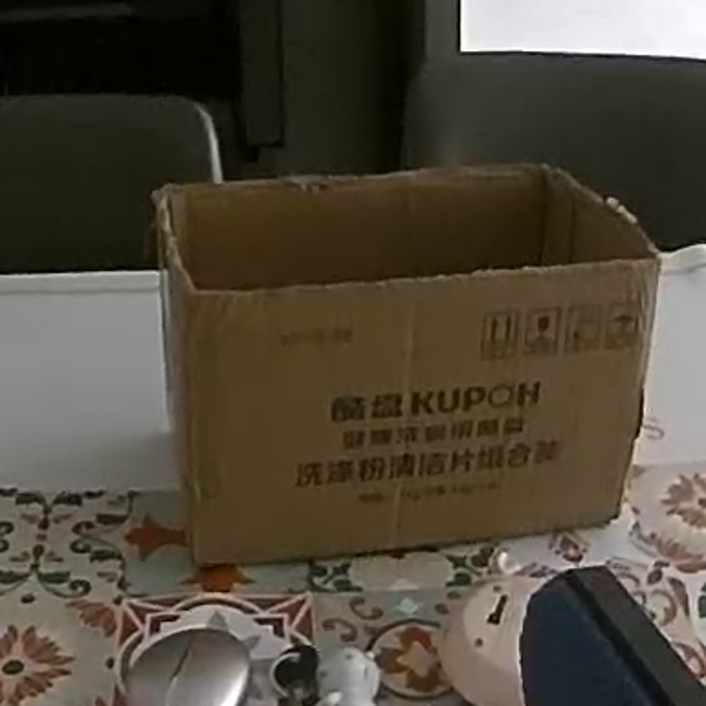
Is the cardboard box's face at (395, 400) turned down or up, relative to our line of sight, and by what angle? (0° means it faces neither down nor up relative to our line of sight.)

32° down

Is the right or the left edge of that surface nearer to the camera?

left

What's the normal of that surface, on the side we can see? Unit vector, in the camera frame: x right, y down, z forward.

[0.21, 0.48, -0.85]

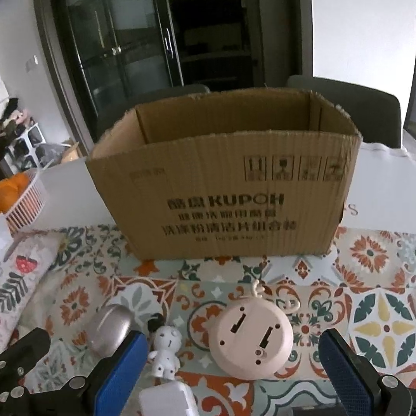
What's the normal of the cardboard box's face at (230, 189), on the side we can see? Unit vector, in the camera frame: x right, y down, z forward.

[-0.09, 0.68, -0.73]

